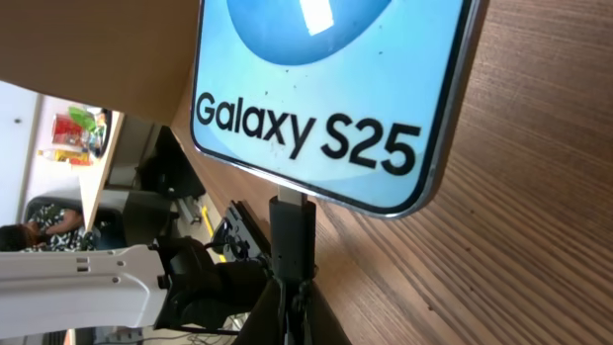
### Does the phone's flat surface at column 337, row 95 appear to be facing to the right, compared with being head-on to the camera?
nope

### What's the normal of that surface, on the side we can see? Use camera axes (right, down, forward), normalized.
(-0.60, 0.07, -0.80)

